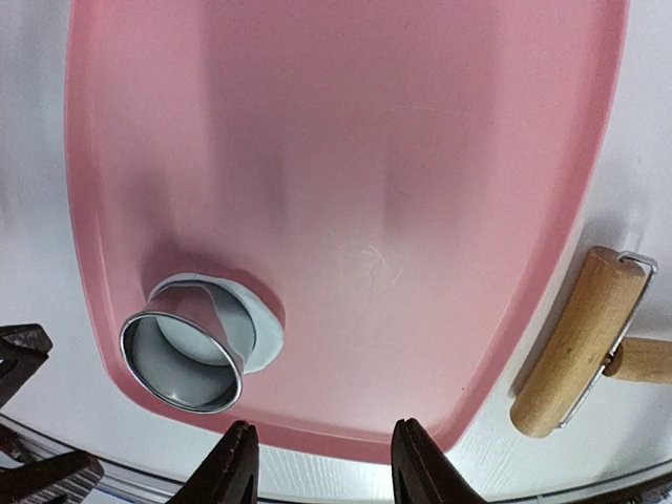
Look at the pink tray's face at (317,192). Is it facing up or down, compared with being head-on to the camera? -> down
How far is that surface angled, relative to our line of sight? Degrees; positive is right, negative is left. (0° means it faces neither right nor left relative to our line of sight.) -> -7
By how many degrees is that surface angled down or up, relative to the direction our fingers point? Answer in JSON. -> {"direction": "up", "degrees": 1}
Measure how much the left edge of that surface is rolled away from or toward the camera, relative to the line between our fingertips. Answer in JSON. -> {"direction": "away", "degrees": 5}
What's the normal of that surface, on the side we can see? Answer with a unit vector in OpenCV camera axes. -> [-0.07, 0.43, -0.90]
